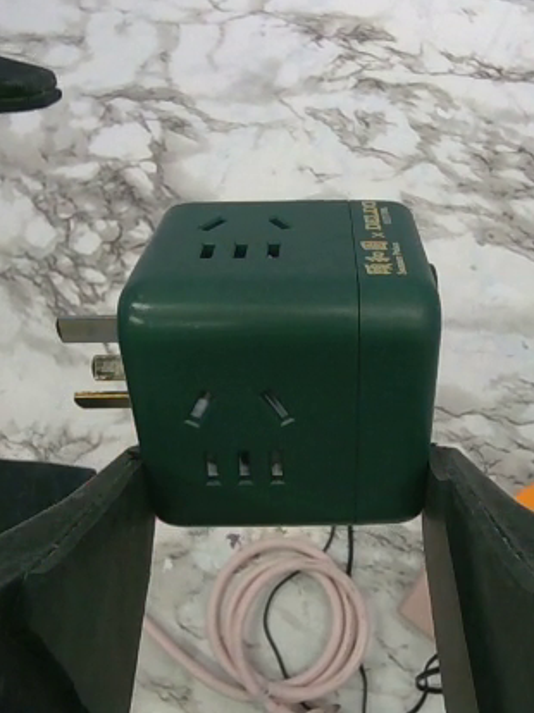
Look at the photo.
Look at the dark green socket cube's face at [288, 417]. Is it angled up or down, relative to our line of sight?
down
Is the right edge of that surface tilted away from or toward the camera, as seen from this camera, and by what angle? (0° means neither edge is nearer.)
2 deg toward
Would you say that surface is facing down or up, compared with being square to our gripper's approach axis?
up
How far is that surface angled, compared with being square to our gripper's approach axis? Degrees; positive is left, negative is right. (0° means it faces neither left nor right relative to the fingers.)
-1
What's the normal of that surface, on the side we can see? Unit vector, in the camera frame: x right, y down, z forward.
x=-0.06, y=0.50, z=-0.86
